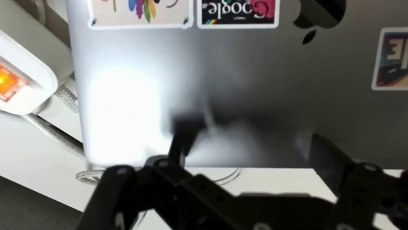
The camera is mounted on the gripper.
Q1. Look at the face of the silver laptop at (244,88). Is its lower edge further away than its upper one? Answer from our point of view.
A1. yes

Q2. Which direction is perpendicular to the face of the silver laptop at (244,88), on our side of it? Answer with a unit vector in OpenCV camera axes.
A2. [-0.02, 0.31, -0.95]

